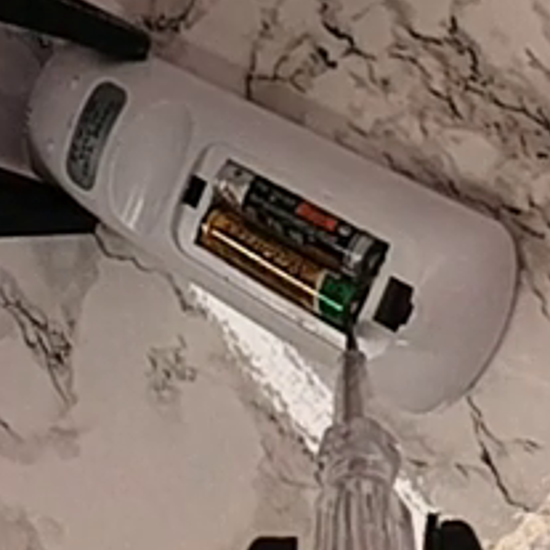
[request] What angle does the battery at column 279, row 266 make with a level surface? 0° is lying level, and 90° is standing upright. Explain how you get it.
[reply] Ends: right column 357, row 312; left column 202, row 220
Axis, left to right (right, down, forward): x=0.75, y=0.45, z=-0.49
Up: x=-0.53, y=-0.04, z=-0.85
Result: 0 degrees
